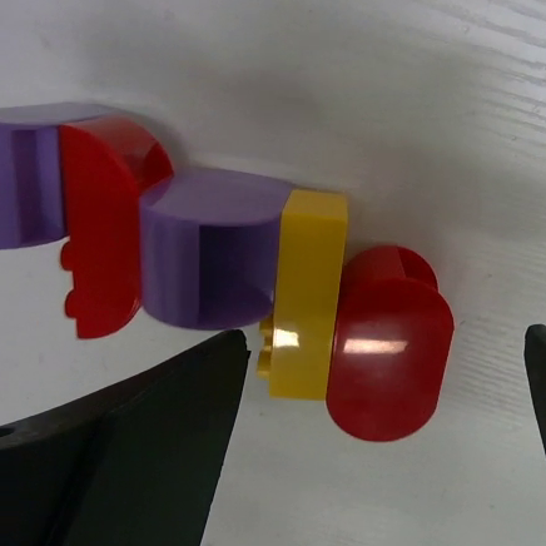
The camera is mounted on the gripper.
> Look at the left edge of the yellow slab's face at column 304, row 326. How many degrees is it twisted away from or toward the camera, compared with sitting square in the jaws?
6 degrees toward
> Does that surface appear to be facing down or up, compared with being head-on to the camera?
down
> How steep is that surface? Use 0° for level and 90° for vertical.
13 degrees
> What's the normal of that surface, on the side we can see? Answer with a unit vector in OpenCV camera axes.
[-0.12, 0.42, -0.90]
